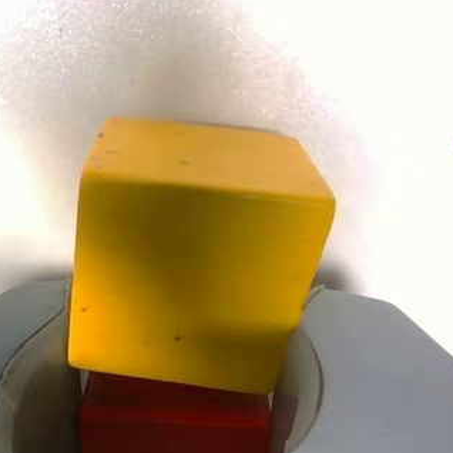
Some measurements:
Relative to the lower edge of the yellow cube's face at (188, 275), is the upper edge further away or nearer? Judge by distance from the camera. nearer
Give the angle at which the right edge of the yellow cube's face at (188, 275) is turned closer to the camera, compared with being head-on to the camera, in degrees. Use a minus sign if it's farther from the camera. -2
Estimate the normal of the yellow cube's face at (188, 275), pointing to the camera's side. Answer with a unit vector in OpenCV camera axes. (0.08, 0.32, -0.94)
